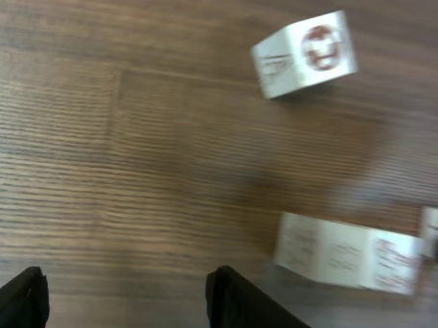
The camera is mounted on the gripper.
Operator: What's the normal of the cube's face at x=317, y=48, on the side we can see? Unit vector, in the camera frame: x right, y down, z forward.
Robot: (0.43, 0.00, -0.90)
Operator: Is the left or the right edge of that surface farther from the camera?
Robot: Right
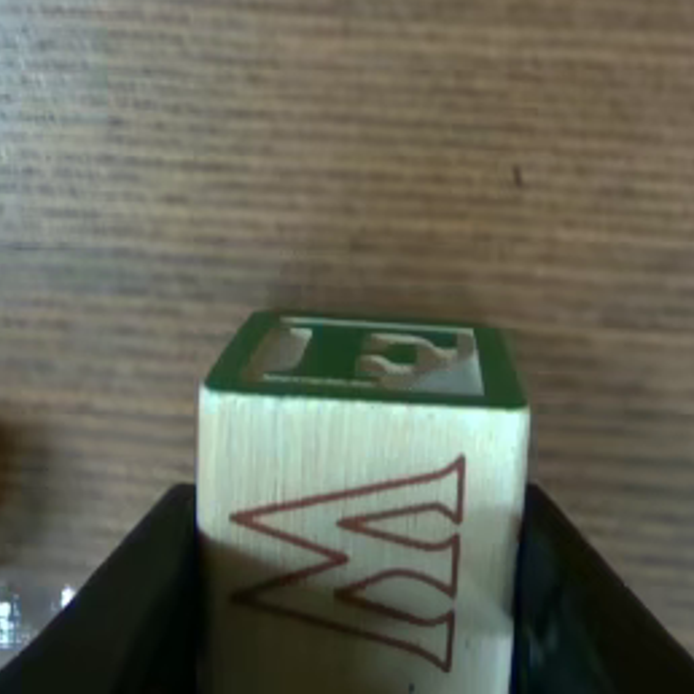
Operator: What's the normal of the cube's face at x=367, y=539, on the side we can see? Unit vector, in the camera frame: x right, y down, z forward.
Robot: (-0.06, 0.29, -0.96)
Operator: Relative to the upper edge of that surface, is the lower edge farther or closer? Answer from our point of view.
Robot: Farther
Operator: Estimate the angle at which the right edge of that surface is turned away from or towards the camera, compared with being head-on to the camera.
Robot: Towards by 2 degrees
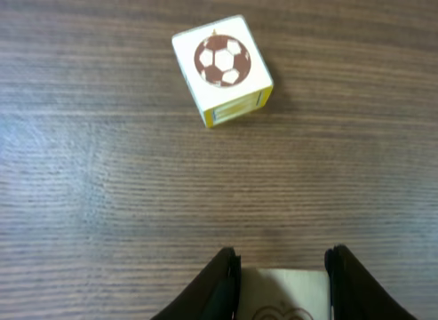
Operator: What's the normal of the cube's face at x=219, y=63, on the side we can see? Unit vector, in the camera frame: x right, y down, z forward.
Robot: (-0.03, -0.11, -0.99)
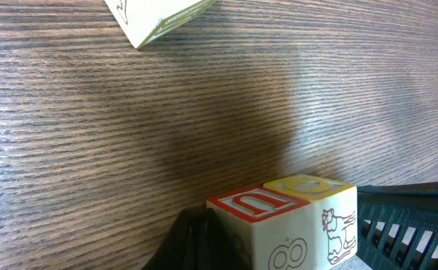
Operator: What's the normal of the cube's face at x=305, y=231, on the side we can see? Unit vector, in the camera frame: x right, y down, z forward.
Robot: (0.54, 0.03, -0.84)
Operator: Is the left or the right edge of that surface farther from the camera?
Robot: Right
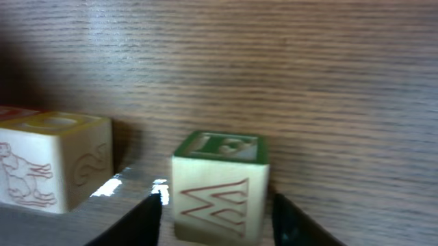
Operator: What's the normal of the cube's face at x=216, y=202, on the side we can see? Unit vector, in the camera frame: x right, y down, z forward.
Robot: (-0.13, 0.26, -0.96)
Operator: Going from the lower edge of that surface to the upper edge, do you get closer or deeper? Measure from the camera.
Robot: Closer
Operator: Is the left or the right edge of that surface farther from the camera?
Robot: Left
